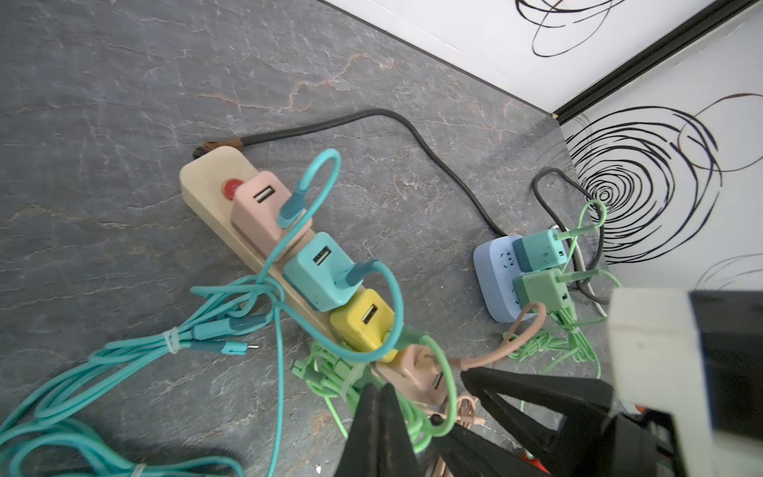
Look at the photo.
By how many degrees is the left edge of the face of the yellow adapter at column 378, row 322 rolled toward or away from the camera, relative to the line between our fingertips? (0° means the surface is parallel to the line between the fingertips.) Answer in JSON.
{"direction": "toward", "degrees": 27}
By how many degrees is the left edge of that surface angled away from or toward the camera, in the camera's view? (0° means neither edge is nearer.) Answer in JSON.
{"direction": "toward", "degrees": 27}
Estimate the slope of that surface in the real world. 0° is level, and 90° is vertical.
4°
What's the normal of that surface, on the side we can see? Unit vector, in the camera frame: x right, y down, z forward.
(0.47, -0.25, -0.85)
